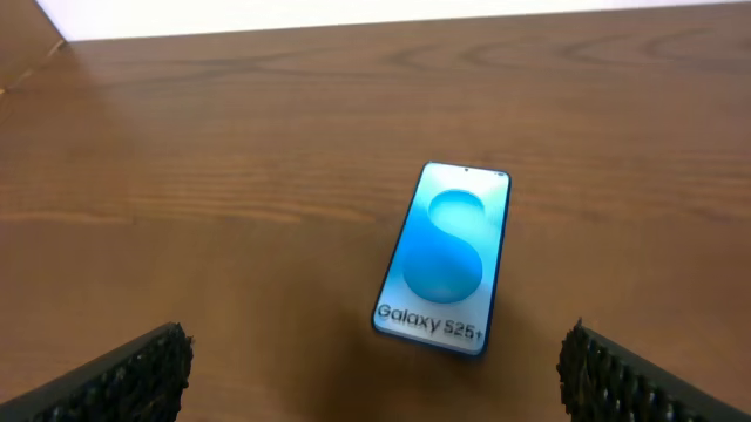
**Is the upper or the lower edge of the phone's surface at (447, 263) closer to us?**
The lower edge

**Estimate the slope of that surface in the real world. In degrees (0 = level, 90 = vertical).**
1 deg

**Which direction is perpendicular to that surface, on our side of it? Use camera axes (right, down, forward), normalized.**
[-0.12, -0.63, -0.77]

